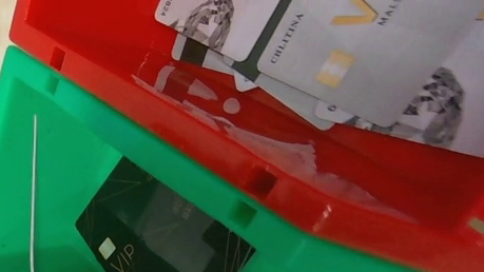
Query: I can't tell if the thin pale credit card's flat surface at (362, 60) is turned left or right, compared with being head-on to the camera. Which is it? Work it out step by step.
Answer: Normal (right, down, forward): [-0.43, -0.05, -0.90]
Result: left
